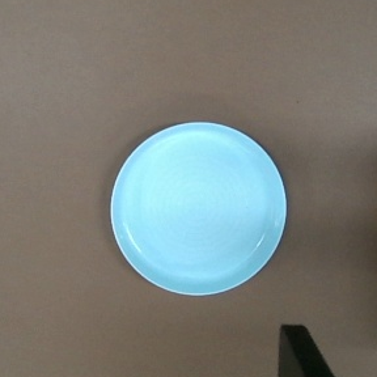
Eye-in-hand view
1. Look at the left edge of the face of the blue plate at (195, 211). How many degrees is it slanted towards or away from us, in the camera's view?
Towards by 5°.
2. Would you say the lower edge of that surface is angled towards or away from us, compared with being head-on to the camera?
Away.
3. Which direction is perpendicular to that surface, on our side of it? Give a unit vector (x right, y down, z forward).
[0.07, 0.15, -0.99]
